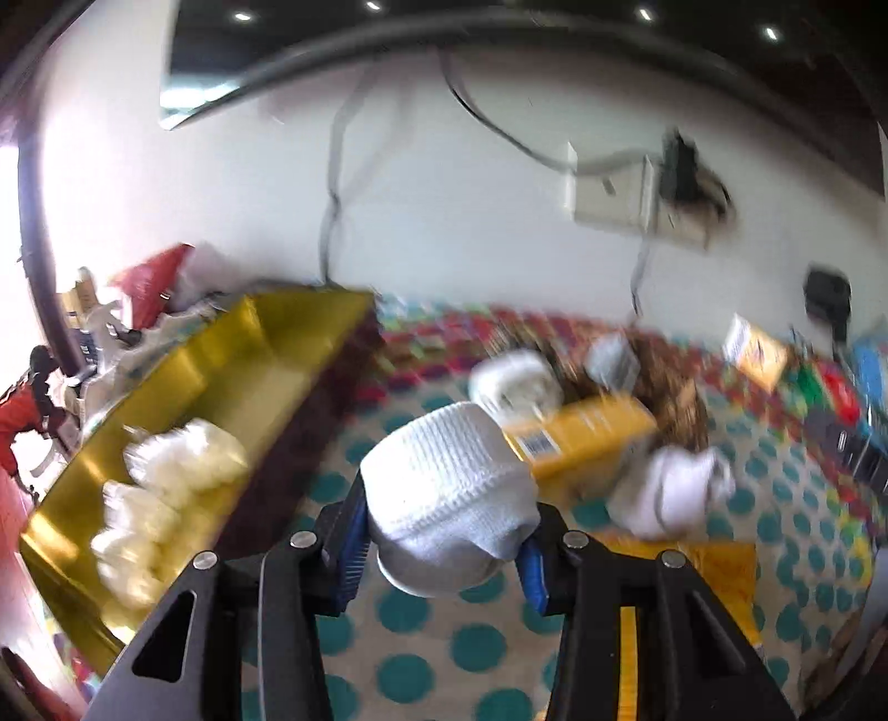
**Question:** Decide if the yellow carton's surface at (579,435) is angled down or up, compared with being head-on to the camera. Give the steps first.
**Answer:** Normal (right, down, forward): [0.01, -0.83, -0.56]
Result: Up.

